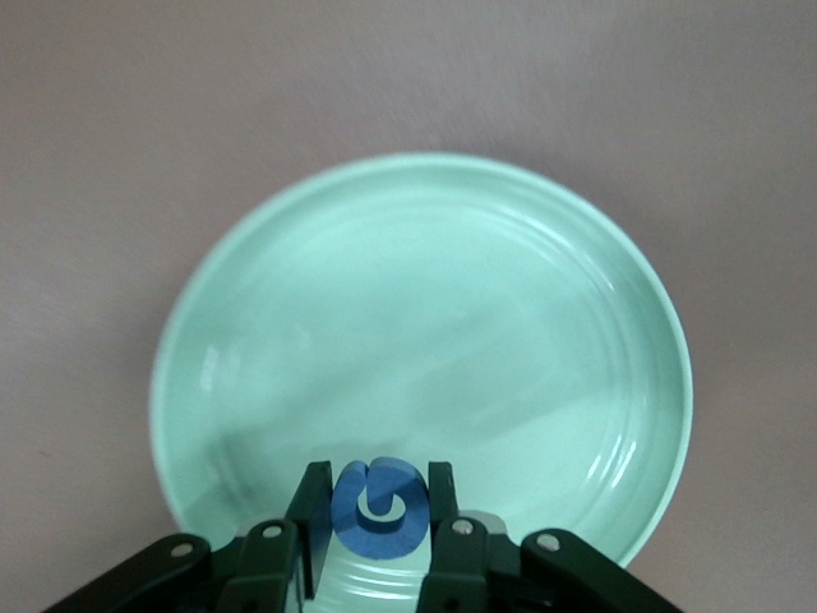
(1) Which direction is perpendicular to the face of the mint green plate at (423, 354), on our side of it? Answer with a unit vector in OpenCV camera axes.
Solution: x=0.02, y=0.21, z=-0.98
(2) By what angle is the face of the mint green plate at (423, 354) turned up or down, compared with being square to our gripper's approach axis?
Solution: 6° down
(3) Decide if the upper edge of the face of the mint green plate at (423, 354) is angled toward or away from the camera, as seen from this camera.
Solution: Toward the camera
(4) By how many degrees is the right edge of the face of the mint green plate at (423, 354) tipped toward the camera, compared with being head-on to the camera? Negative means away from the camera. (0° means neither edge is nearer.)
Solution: -3
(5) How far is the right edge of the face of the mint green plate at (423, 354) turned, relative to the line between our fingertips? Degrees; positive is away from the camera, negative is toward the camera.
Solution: 1
